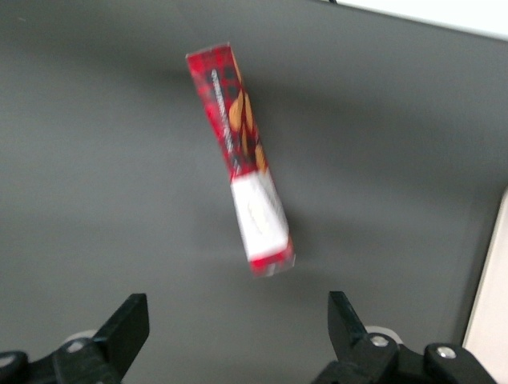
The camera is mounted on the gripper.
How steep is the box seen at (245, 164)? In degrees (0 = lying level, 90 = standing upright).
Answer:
2 degrees.
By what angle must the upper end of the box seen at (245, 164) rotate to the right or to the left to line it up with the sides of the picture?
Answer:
Turn it 17 degrees right.
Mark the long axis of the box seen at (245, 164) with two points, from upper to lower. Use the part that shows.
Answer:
(210, 47) and (278, 273)
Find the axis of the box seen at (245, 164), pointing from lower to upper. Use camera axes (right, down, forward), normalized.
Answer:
[-0.29, -0.96, -0.03]
